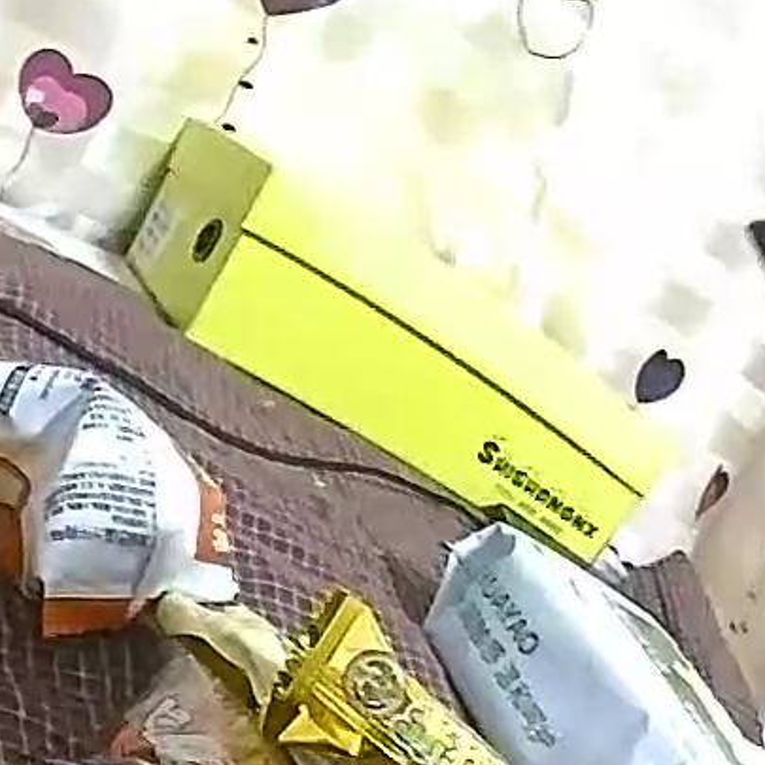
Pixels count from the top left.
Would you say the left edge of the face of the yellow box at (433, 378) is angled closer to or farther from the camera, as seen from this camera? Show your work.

Normal (right, down, forward): (0.34, 0.37, -0.86)
Result: Closer to the camera.

